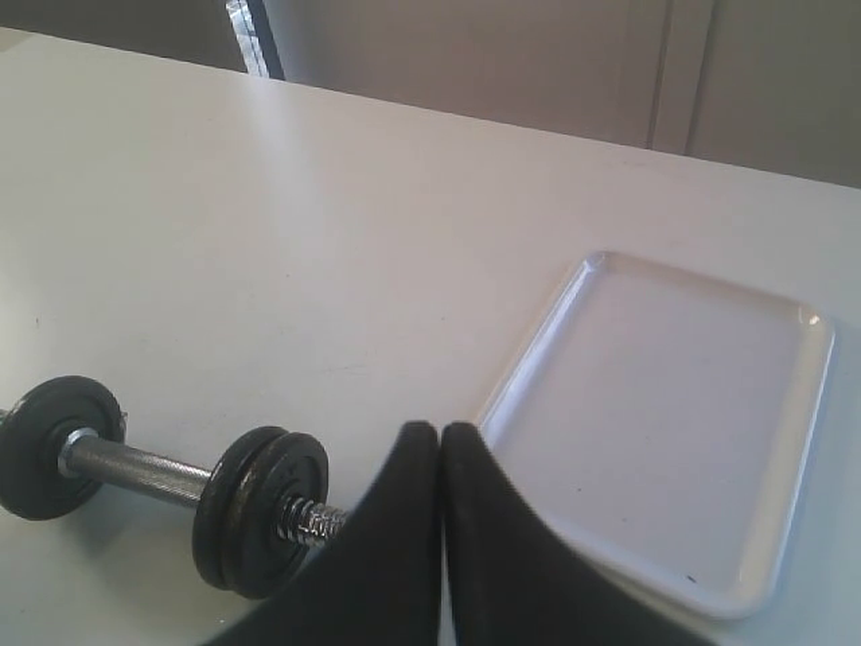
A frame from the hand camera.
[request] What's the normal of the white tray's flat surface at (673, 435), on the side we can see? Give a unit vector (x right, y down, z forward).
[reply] [-0.09, -0.67, -0.74]
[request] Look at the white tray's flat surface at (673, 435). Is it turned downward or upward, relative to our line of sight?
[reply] up
